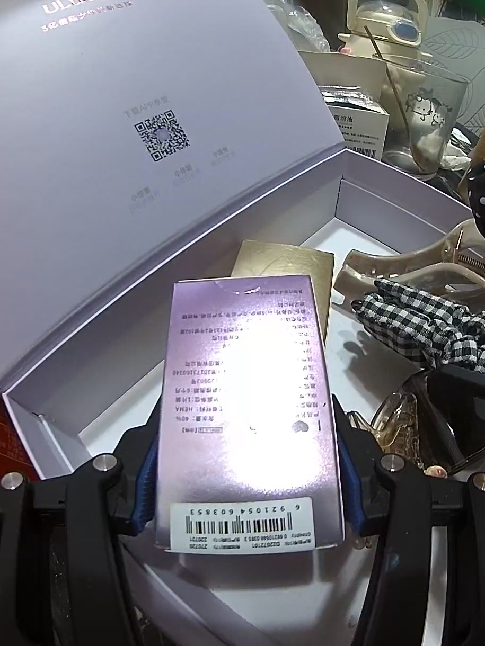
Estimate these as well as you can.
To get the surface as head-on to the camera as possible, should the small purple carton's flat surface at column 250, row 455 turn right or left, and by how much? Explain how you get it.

Normal (right, down, forward): x=-0.07, y=-0.54, z=-0.84
Result: turn it right by 3 degrees

